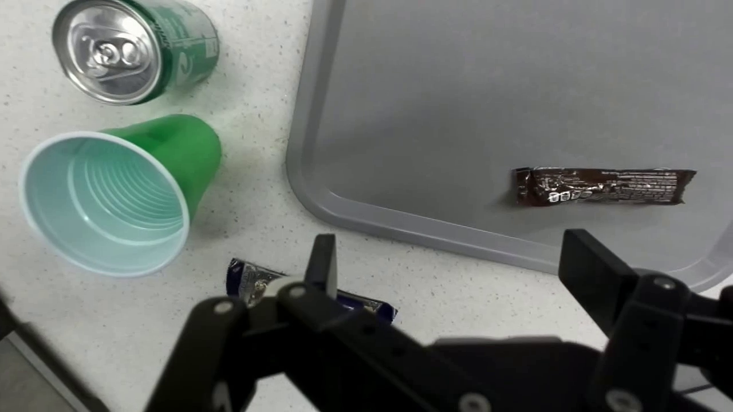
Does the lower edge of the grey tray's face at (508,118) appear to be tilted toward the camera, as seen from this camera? No.
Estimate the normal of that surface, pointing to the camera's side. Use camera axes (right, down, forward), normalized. x=0.00, y=0.43, z=-0.91
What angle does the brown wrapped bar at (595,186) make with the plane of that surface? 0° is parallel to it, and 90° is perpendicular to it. 2 degrees.
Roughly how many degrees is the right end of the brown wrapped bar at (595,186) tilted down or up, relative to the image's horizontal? 0 degrees.
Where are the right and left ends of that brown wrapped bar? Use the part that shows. (696,187) and (511,186)
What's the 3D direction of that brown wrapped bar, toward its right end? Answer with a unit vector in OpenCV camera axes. x=1.00, y=0.01, z=-0.04
